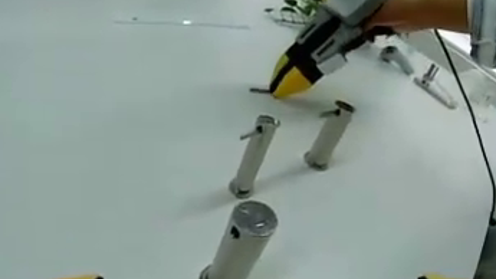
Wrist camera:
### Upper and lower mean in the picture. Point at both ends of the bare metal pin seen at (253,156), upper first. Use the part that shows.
(269,115) and (238,197)

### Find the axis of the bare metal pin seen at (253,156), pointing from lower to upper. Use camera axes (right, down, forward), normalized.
(0.28, -0.78, -0.56)

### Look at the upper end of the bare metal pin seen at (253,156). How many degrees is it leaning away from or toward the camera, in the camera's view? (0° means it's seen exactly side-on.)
38 degrees toward the camera

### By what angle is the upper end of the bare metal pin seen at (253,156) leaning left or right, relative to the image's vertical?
21 degrees right

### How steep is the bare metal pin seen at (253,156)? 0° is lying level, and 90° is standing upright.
88 degrees

